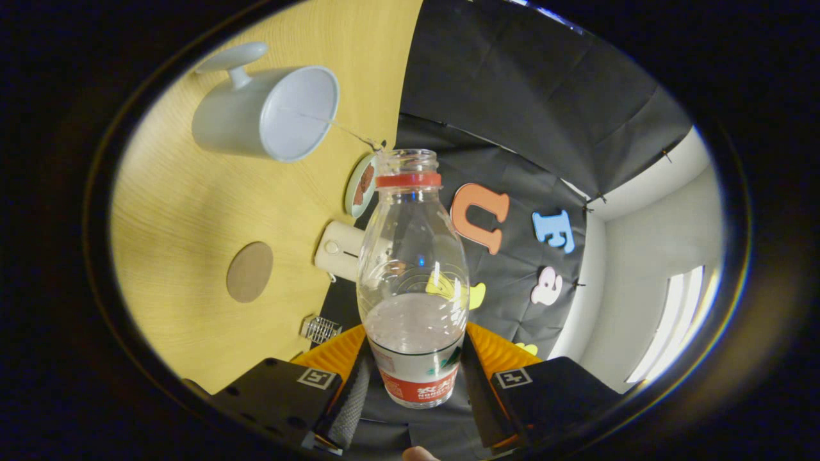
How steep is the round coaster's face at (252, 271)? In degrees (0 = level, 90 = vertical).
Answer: 1 deg.
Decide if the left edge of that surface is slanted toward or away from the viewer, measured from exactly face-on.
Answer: Toward.
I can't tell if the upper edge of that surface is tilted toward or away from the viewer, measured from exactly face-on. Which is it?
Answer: Toward.
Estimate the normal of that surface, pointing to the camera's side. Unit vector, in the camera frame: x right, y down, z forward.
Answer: x=0.96, y=0.27, z=-0.04
